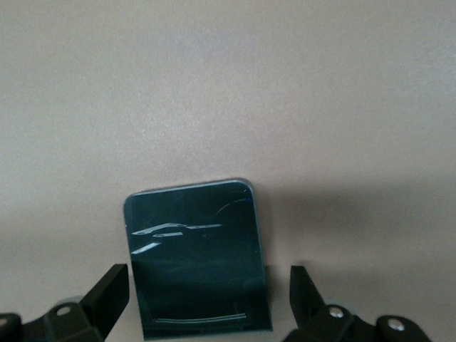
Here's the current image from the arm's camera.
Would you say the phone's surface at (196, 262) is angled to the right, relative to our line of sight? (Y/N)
N

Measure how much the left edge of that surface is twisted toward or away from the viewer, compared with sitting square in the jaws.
6° away from the viewer

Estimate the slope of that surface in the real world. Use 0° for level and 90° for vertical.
1°

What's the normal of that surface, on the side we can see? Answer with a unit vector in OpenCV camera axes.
(-0.10, 0.02, -0.99)

